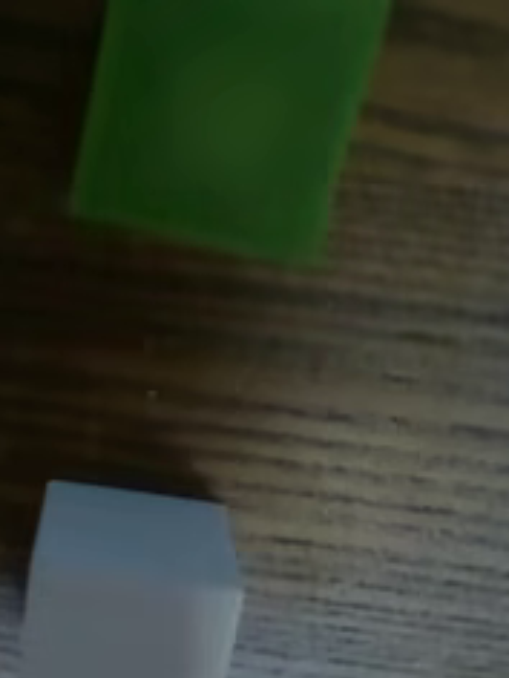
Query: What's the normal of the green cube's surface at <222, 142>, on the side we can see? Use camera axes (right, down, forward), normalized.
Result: (0.01, 0.18, -0.98)
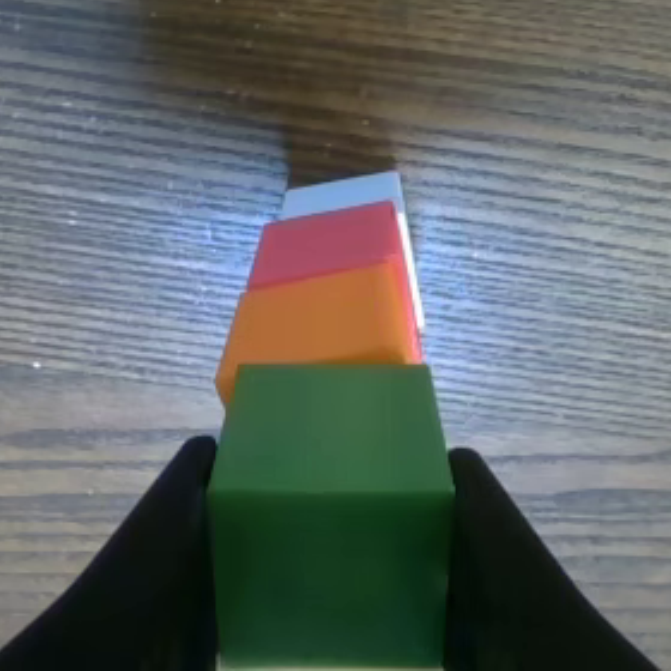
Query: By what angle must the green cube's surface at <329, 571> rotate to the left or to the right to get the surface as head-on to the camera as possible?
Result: 0°
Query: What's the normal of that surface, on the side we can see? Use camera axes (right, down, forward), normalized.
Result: (0.00, 0.30, -0.95)
